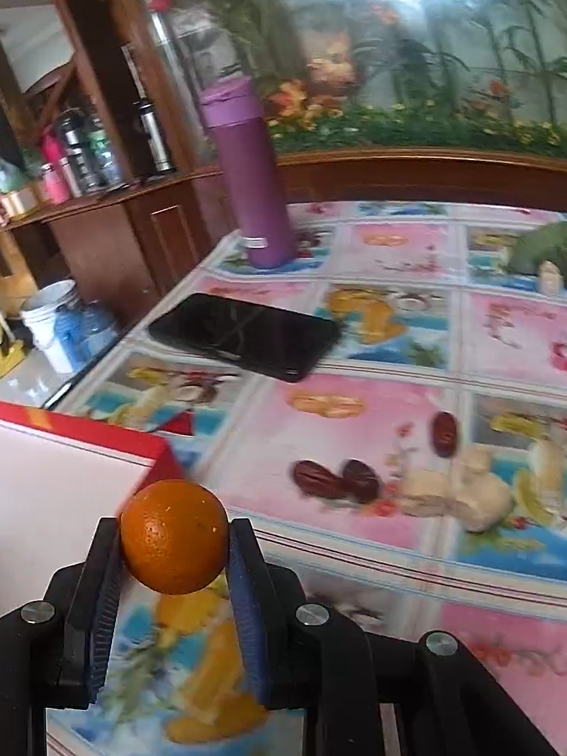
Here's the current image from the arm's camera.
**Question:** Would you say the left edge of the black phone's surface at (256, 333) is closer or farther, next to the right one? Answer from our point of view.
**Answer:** Farther

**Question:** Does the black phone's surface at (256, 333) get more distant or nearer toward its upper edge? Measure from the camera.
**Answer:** More distant

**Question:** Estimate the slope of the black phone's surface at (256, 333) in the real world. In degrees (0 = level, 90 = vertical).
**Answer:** 3°

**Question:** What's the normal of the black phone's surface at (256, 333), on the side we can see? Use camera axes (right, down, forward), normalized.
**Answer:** (-0.11, -0.77, -0.64)

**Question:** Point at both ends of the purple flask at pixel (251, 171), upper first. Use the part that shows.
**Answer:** (222, 78) and (274, 267)

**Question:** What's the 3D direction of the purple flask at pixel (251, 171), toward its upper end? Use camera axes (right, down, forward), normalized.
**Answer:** (-0.14, -0.78, -0.62)

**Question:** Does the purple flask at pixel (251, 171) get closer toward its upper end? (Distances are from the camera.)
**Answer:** Yep

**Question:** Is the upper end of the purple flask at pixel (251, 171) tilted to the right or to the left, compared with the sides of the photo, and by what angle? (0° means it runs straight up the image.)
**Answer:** 15° left

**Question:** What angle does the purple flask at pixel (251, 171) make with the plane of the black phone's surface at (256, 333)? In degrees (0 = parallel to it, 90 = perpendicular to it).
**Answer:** 88°

